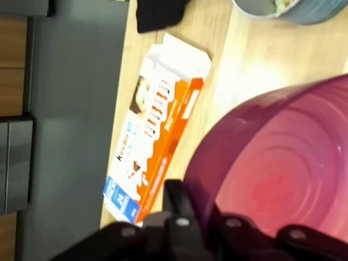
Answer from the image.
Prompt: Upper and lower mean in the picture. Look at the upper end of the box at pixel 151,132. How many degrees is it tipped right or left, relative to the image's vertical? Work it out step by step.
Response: Ends: upper 184,40; lower 119,220
Result: 20 degrees right

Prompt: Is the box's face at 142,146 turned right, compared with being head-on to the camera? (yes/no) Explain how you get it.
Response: Normal (right, down, forward): [-0.67, 0.11, -0.74]
Result: no

